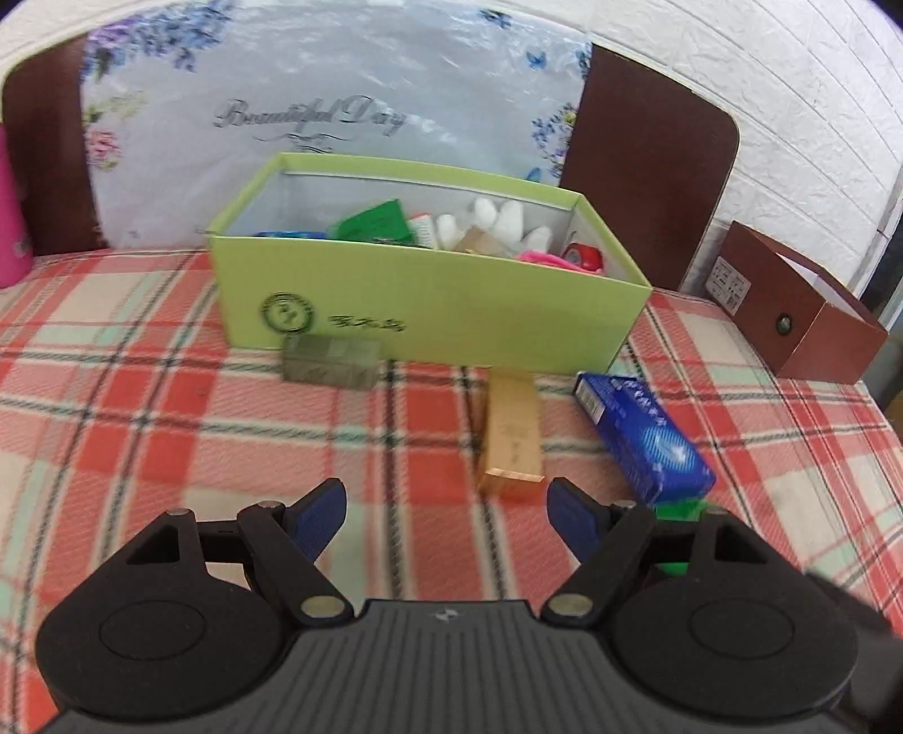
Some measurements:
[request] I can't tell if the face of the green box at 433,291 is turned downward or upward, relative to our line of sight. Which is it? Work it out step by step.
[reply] Normal (right, down, forward): [0.06, 0.72, -0.69]
Result: down
